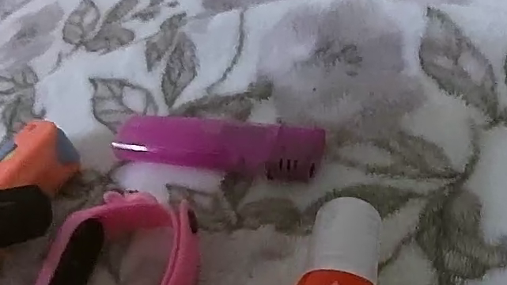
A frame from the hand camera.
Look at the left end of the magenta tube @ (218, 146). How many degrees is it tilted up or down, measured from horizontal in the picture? 7 degrees up
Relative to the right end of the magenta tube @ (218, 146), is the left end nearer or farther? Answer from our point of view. farther
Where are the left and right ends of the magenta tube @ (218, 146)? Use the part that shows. (112, 135) and (324, 159)
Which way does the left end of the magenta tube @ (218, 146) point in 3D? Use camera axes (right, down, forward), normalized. [-0.91, -0.10, 0.41]
